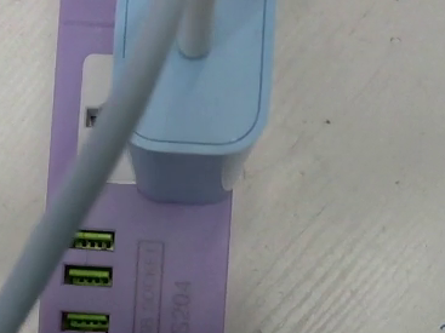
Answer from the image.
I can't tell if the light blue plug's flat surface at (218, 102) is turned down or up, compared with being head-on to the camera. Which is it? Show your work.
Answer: Normal (right, down, forward): [0.11, -0.25, -0.96]
Result: up
